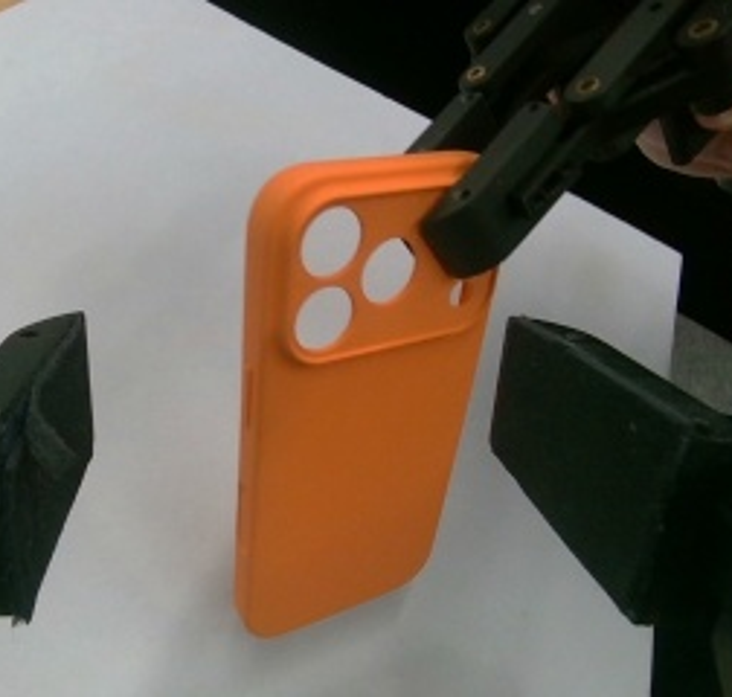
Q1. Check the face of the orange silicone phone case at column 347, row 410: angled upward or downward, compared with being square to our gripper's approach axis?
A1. down

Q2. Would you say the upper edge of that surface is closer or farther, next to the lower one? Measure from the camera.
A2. closer

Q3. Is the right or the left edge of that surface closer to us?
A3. left

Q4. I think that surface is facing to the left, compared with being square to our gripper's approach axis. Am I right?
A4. no

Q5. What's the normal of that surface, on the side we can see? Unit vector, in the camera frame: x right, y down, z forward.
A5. x=0.57, y=0.42, z=-0.71

